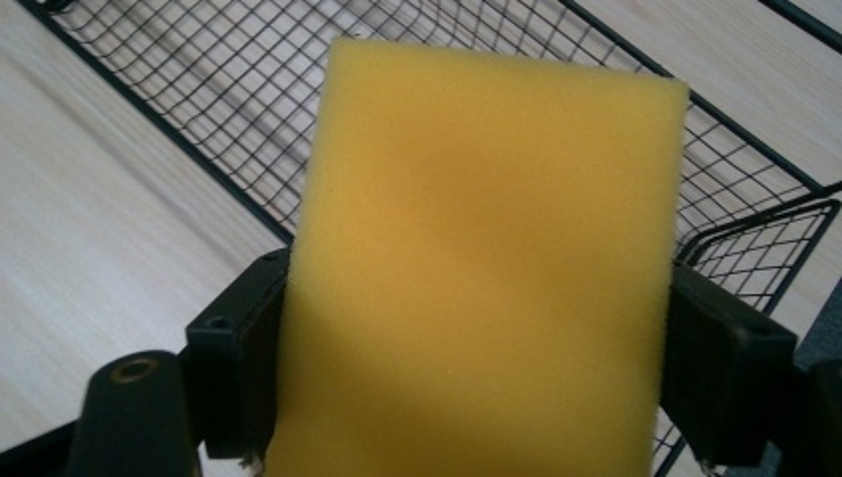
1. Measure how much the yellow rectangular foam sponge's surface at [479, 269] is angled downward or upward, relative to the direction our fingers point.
21° upward
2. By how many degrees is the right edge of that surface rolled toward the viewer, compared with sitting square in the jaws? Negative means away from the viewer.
3
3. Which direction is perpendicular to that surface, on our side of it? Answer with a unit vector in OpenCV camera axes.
[-0.04, -0.07, -1.00]
